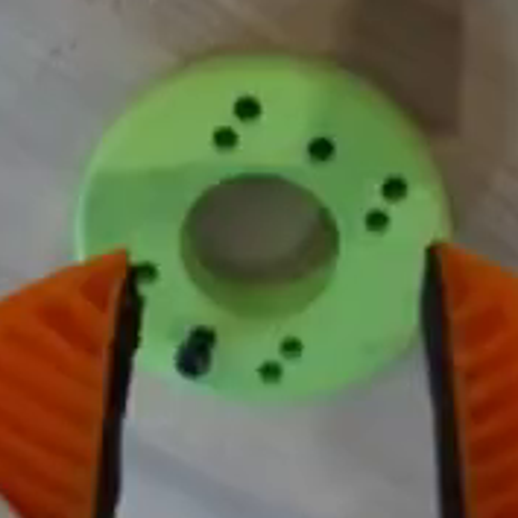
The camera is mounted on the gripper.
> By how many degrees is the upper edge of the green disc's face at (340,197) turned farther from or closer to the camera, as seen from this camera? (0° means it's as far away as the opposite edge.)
21 deg closer to the camera
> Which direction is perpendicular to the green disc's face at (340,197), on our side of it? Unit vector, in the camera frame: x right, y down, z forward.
x=-0.07, y=0.42, z=-0.91
